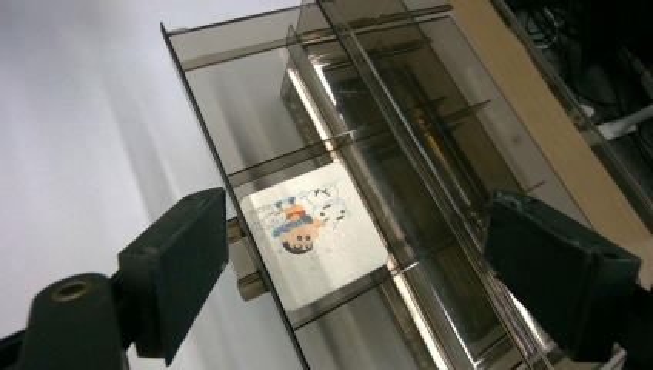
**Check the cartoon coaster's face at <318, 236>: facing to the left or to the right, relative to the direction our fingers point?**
Right.

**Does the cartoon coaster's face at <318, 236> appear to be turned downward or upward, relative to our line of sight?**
Up.

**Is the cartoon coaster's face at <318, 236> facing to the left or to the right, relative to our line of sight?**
Right.

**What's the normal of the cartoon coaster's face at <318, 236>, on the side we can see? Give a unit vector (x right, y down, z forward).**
x=0.18, y=-0.32, z=-0.93

